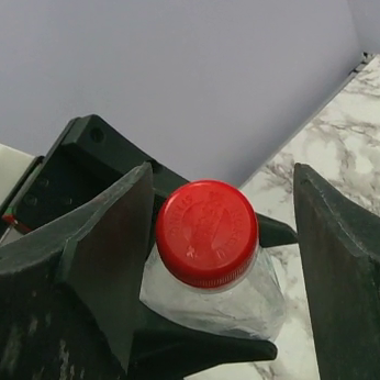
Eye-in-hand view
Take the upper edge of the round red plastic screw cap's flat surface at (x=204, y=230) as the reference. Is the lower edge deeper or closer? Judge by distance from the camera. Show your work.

Normal (right, down, forward): x=0.00, y=-0.37, z=-0.93
Result: closer

